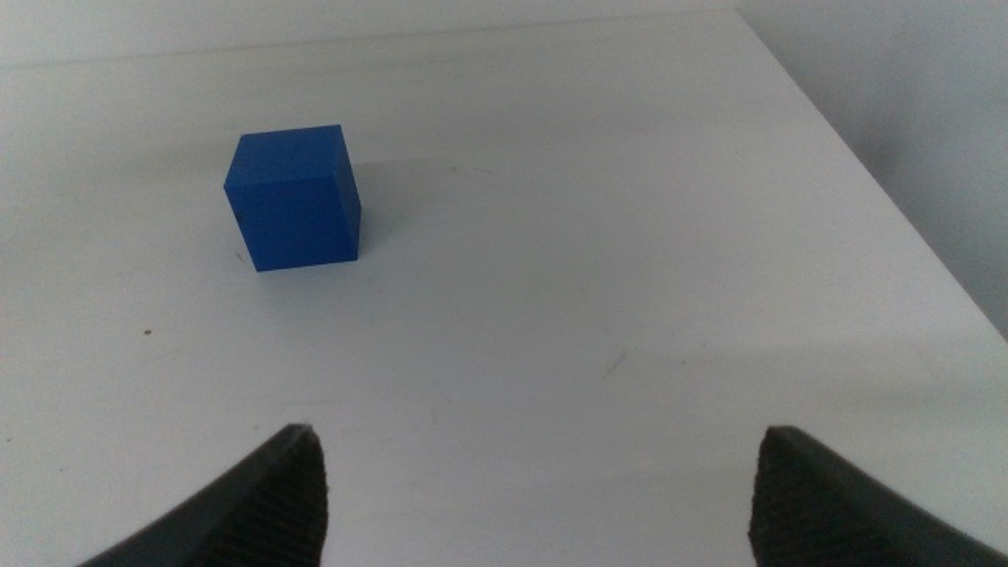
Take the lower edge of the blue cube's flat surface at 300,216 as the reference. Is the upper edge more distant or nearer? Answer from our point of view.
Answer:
nearer
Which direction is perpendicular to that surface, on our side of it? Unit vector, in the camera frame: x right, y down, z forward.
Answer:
(0.13, 0.66, -0.74)
